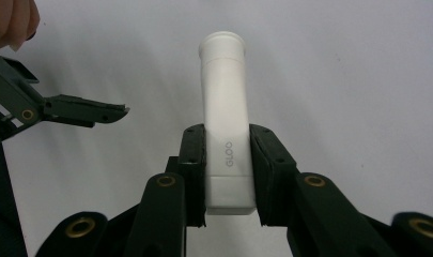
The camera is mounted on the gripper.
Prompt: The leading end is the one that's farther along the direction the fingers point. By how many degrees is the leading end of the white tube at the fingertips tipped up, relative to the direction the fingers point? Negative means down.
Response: 50

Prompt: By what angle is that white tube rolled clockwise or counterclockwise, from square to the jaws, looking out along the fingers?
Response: 1 deg counterclockwise.

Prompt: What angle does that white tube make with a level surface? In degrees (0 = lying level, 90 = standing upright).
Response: 7 deg.

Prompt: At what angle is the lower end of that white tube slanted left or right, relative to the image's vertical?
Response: 3 deg right.

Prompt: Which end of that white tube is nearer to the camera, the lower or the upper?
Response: The lower end.

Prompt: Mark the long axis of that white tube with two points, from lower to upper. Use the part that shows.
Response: (230, 215) and (221, 32)

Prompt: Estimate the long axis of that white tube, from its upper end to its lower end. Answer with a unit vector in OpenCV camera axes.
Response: x=0.03, y=0.93, z=-0.37

